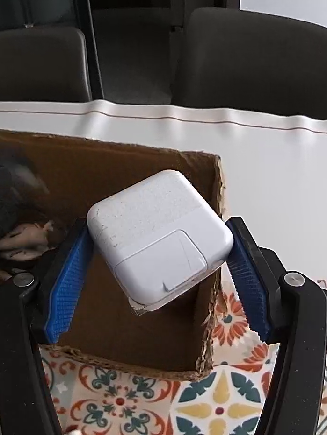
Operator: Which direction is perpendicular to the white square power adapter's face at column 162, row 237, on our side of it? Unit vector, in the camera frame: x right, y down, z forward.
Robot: x=0.05, y=-0.43, z=-0.90
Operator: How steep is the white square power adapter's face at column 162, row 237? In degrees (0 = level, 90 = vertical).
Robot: 7°
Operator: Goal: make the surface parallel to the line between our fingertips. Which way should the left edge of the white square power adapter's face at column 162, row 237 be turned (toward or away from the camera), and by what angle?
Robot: turn it 2° away from the camera
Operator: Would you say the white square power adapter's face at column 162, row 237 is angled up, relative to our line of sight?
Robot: yep
